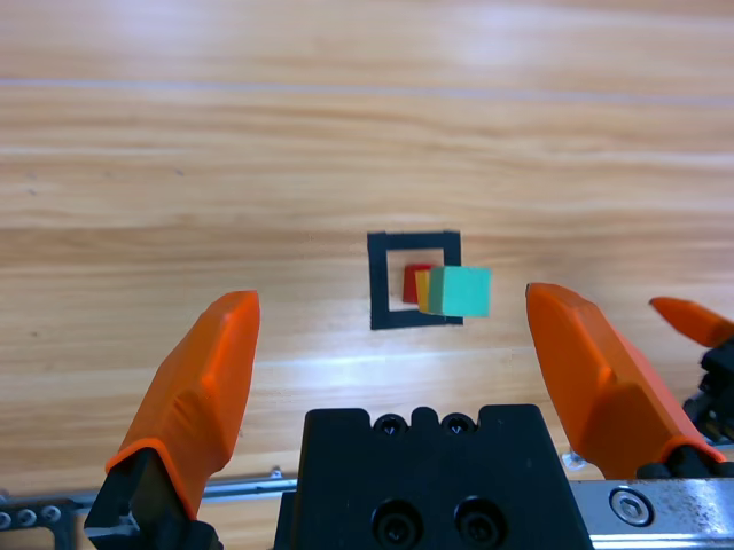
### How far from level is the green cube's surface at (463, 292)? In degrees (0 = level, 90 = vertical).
2°

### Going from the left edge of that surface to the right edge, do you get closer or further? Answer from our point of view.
further

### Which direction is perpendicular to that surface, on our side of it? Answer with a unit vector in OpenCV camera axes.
(0.16, -0.01, -0.99)

